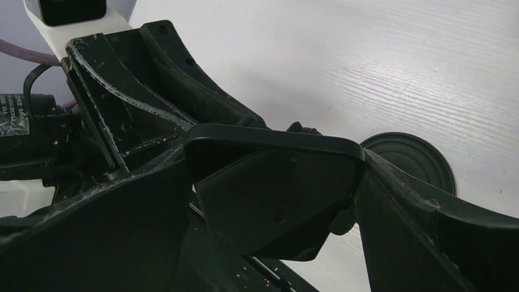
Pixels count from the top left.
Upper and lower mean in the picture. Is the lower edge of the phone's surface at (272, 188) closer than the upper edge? no
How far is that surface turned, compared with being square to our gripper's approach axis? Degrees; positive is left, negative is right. 4
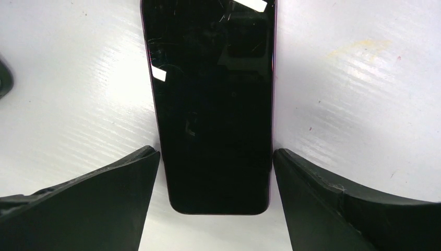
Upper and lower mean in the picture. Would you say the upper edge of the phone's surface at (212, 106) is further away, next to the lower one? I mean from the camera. no
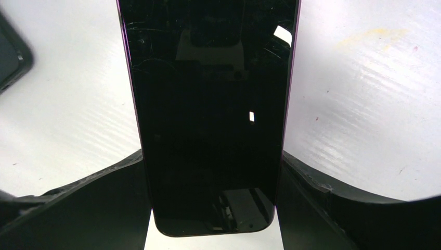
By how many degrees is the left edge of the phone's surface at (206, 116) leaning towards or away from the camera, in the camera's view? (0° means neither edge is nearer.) 1° towards the camera
